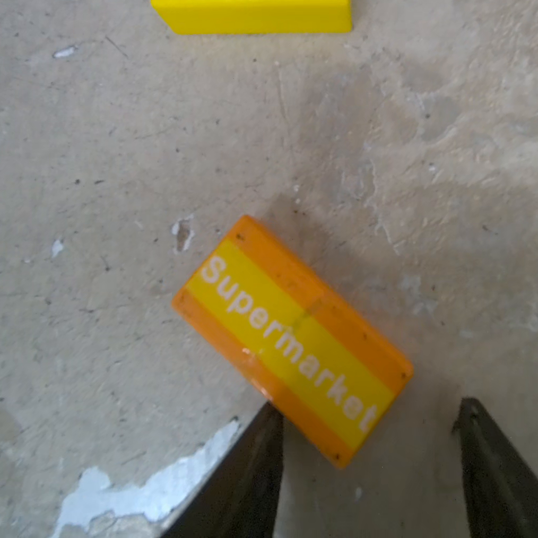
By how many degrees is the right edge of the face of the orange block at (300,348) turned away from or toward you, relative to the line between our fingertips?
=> Away by 1 degree
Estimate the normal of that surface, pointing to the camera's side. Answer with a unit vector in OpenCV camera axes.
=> [-0.24, -0.05, -0.97]
